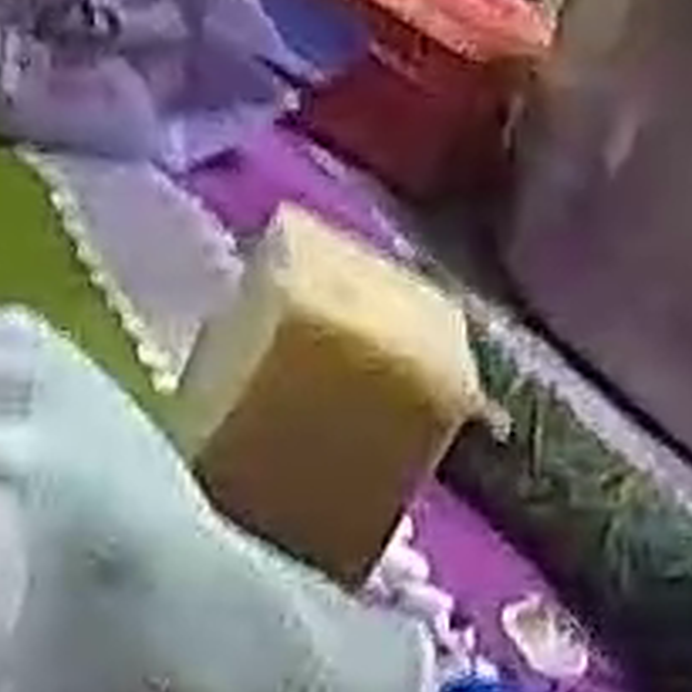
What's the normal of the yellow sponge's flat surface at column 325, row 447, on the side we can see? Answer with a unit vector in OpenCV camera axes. (-0.02, 0.43, -0.90)
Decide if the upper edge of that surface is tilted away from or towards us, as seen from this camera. Towards.
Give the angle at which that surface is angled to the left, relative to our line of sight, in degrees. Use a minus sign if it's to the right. 3
